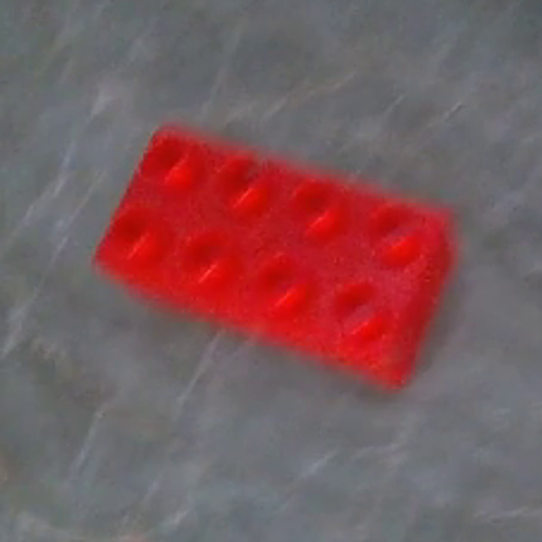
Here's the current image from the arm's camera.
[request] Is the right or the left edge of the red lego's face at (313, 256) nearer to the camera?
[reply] the right edge
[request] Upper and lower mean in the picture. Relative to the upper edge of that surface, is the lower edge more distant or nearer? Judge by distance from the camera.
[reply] nearer
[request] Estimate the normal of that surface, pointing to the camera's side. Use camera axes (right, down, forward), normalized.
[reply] x=-0.30, y=-0.35, z=-0.89
